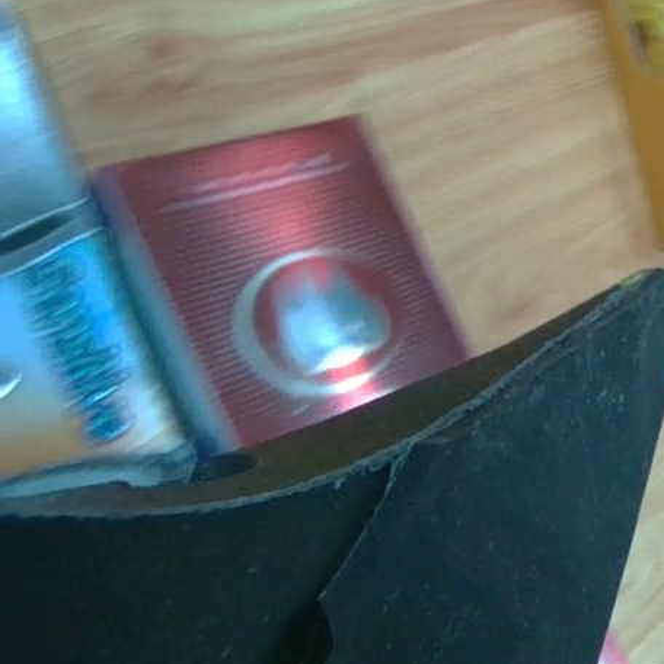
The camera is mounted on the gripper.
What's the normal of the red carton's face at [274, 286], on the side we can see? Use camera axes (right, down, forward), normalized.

x=0.26, y=-0.22, z=-0.94

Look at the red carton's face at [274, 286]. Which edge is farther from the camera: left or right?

the right edge

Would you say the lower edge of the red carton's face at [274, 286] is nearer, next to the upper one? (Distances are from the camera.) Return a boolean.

true

